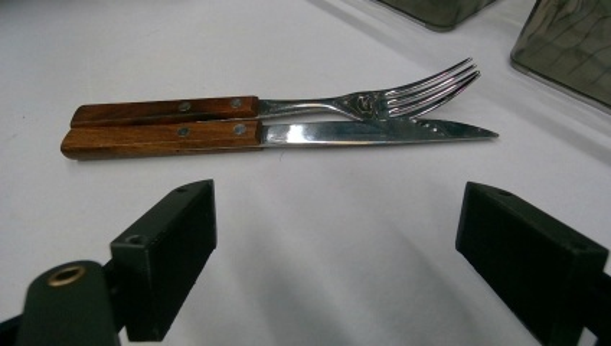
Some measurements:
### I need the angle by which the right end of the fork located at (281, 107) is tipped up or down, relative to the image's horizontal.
2° up

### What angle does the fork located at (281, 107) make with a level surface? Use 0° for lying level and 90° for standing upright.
3°

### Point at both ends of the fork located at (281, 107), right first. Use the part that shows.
(478, 100) and (69, 117)

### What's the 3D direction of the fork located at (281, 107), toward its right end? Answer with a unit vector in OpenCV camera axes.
[1.00, -0.04, -0.02]

